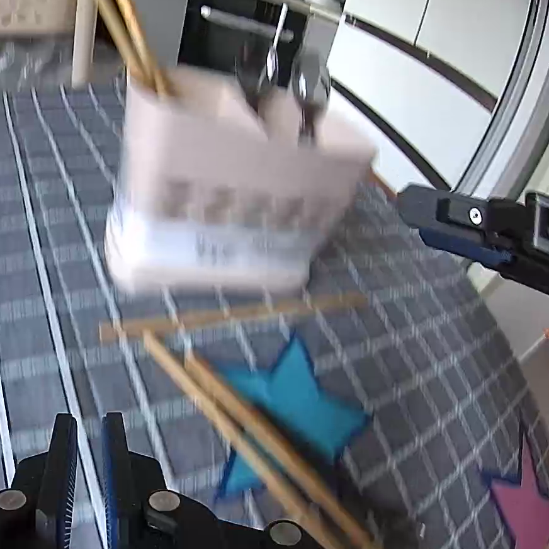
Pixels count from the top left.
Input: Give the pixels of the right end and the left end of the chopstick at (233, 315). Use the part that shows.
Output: (366, 297) and (98, 332)
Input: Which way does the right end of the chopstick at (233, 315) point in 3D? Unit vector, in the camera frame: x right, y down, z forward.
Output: (0.79, -0.07, 0.61)
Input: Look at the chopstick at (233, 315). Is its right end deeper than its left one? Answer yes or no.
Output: Yes
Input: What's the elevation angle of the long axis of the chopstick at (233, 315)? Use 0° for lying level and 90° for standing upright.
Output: 0°
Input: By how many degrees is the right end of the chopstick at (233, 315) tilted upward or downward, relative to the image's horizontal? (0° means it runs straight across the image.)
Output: 8° upward
